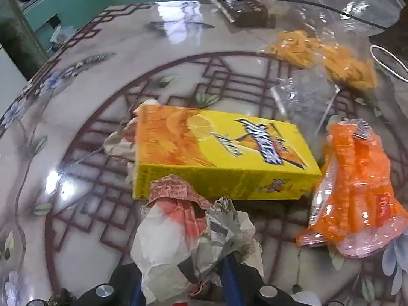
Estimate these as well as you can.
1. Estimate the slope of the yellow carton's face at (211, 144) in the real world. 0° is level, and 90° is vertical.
20 deg.
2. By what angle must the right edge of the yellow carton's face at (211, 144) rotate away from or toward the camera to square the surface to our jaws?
Turn it 11 deg toward the camera.
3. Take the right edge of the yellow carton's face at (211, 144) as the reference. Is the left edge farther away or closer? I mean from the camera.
Closer.
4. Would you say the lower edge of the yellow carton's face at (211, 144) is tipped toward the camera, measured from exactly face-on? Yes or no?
Yes.
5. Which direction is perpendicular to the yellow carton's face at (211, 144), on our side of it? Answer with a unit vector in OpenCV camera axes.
x=0.26, y=-0.63, z=-0.73
